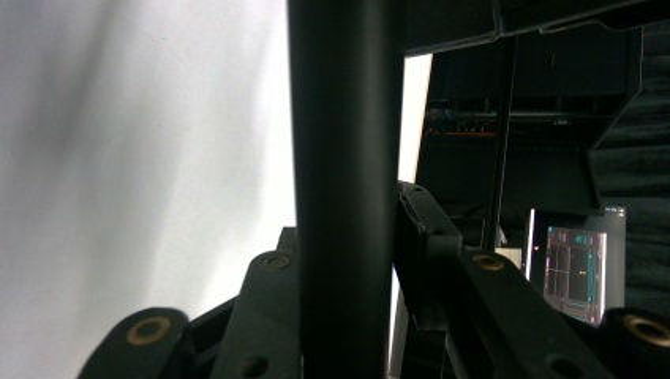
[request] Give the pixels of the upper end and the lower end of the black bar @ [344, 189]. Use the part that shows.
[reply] [347, 0] and [341, 378]
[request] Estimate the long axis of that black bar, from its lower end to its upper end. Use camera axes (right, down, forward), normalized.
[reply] x=0.01, y=-0.96, z=-0.27
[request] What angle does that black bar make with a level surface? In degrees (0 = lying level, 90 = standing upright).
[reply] 2 degrees.
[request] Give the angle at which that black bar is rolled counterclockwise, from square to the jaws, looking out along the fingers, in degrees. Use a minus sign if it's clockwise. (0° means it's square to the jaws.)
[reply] 0
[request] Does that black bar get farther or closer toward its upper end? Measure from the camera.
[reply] Closer.
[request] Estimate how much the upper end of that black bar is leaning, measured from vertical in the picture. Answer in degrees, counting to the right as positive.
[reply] 1
